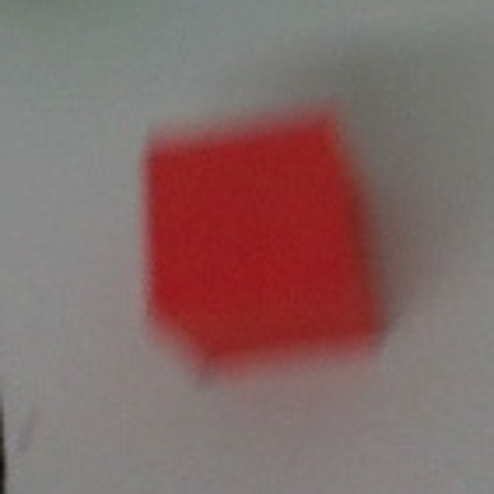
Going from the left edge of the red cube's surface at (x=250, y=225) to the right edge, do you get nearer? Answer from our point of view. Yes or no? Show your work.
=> Normal (right, down, forward): x=-0.21, y=-0.38, z=-0.90
Result: Yes.
